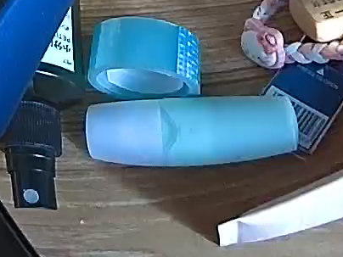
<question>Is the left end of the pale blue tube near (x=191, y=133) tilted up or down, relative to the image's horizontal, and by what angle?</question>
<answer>Down by 1°.</answer>
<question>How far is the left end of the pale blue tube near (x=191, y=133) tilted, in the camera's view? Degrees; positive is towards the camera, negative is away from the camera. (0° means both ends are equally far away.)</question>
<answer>-7</answer>
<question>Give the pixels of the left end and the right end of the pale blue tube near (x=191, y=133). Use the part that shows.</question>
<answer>(x=86, y=130) and (x=297, y=126)</answer>
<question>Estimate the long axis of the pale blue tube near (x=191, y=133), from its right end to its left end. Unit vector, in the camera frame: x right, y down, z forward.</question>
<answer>(-0.99, 0.04, 0.15)</answer>
